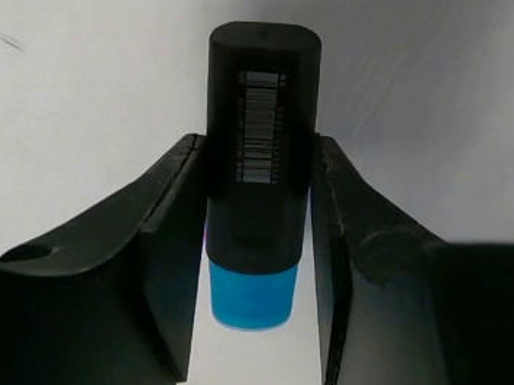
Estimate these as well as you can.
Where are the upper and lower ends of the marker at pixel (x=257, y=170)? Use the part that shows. (x=262, y=23) and (x=251, y=329)
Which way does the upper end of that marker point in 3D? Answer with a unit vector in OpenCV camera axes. x=0.03, y=-0.83, z=-0.55
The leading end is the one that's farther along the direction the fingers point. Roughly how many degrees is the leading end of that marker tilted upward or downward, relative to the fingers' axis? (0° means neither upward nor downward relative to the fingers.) up by 62 degrees
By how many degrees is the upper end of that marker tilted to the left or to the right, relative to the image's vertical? right by 2 degrees
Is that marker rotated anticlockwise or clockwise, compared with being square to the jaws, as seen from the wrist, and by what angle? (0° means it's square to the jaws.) clockwise by 3 degrees
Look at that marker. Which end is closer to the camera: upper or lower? upper
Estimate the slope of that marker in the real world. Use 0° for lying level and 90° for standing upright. 12 degrees
